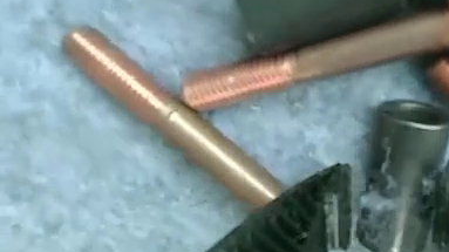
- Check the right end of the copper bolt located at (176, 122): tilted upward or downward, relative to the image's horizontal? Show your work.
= Ends: right (273, 201); left (69, 33)
Result: Downward
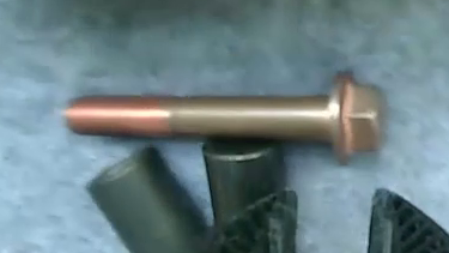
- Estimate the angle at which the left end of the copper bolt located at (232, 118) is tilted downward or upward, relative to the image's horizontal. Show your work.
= Ends: left (65, 117); right (382, 118)
Result: 0 deg
